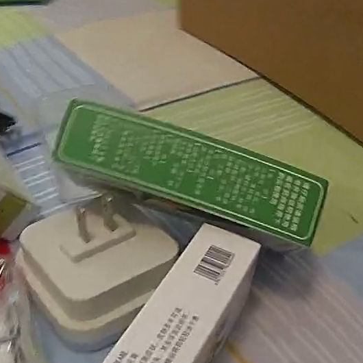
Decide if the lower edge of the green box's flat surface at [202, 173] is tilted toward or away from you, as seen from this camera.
Toward.
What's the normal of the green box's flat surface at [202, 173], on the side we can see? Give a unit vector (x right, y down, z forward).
[0.03, -0.22, -0.98]
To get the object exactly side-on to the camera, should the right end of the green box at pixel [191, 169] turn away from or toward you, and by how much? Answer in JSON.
{"turn": "away", "degrees": 2}
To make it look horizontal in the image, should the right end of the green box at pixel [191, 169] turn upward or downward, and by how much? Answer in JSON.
{"turn": "up", "degrees": 20}
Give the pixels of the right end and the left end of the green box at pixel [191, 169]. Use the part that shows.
[320, 219] and [60, 126]
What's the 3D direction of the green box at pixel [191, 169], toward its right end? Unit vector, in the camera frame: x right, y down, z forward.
[0.94, 0.33, -0.05]
